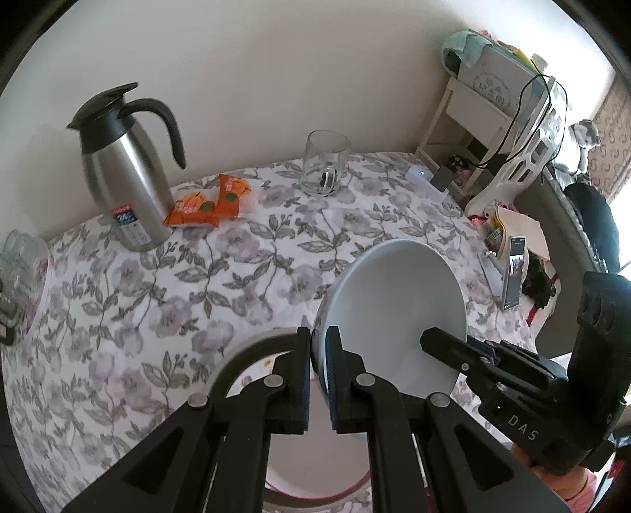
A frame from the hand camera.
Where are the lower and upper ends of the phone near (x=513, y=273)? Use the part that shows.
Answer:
(x=507, y=310) and (x=517, y=235)
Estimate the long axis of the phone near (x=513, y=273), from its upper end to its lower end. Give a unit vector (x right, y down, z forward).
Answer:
(0.03, 0.99, 0.16)
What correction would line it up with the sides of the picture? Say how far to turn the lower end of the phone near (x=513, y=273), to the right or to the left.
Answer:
turn it to the right by 7 deg
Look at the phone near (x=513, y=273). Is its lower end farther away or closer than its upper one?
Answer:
farther away
